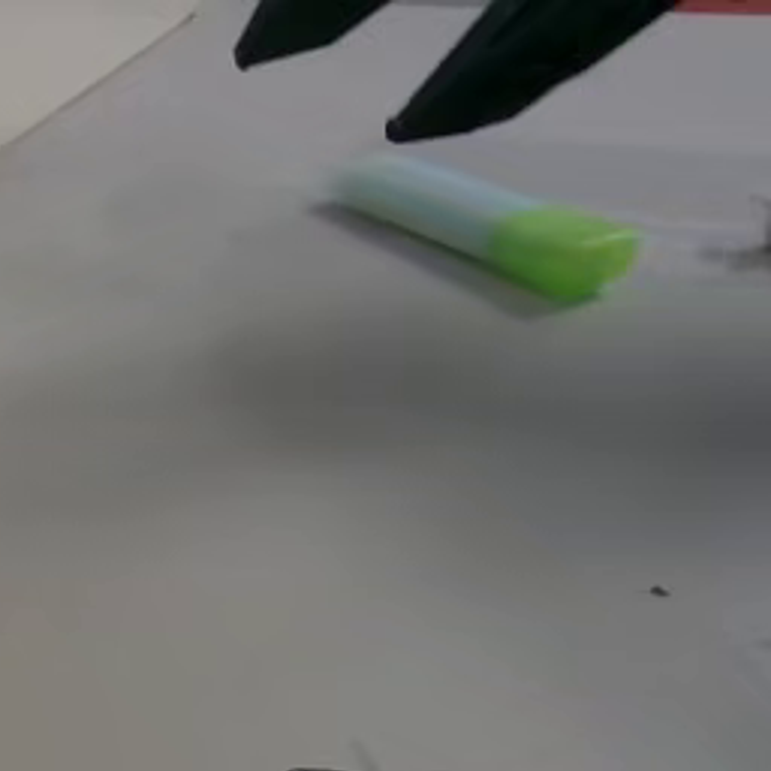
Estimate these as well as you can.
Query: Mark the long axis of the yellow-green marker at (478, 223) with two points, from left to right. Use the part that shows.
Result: (341, 172) and (624, 277)
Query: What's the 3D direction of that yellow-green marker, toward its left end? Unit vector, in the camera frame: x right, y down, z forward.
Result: (-0.64, -0.40, 0.66)
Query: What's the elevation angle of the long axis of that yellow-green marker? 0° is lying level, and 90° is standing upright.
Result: 0°
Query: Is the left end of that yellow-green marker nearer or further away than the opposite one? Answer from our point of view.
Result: further away
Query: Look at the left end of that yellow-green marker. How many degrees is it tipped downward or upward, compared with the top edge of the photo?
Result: upward by 20°
